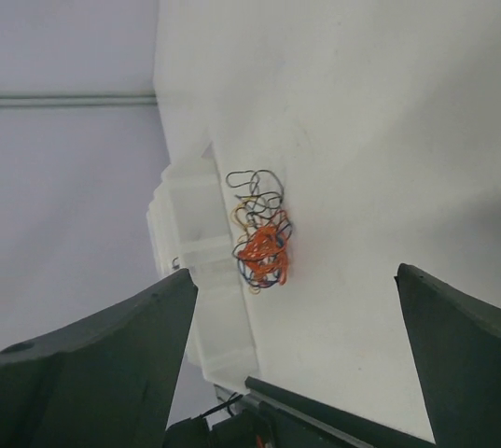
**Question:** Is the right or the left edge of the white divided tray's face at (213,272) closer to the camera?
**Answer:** left

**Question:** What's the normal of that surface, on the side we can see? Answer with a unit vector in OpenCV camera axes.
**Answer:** [0.39, -0.14, -0.91]

